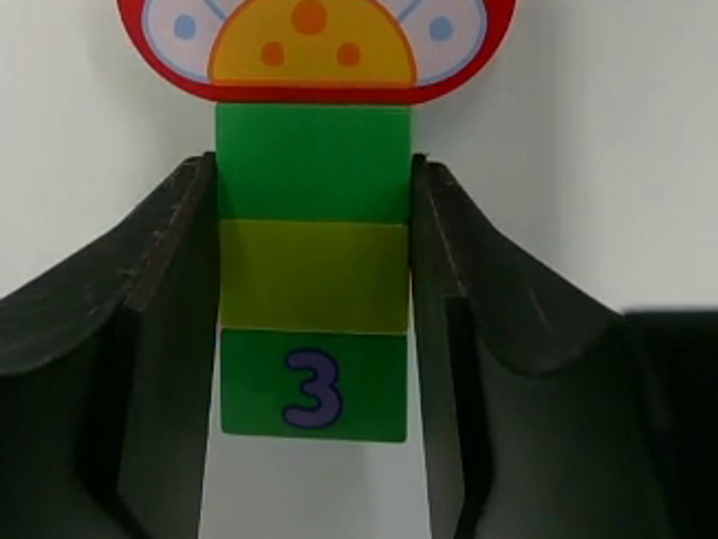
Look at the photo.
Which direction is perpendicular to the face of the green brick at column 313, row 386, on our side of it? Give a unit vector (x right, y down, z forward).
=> x=-0.05, y=0.38, z=-0.92
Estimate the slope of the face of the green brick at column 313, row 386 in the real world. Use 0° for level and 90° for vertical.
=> 6 deg.
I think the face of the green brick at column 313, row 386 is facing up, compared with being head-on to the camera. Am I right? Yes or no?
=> No.
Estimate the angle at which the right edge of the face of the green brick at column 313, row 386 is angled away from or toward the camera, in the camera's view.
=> 6 deg toward.
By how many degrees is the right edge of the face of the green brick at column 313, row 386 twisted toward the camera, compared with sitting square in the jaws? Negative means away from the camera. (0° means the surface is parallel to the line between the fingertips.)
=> 3
